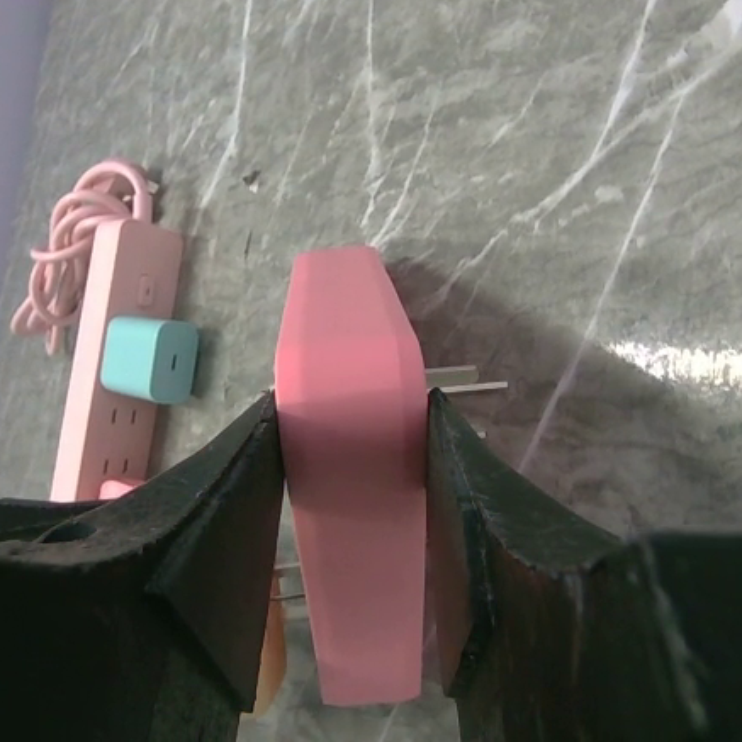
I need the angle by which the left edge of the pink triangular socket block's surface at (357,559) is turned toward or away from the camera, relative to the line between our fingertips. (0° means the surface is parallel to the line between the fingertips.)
Toward the camera by 6°.
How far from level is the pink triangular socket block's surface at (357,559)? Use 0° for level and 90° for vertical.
65°.
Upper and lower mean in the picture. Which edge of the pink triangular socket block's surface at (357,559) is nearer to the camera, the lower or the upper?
The upper edge.
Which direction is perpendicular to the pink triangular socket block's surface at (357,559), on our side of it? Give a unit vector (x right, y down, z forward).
x=0.08, y=0.57, z=-0.82
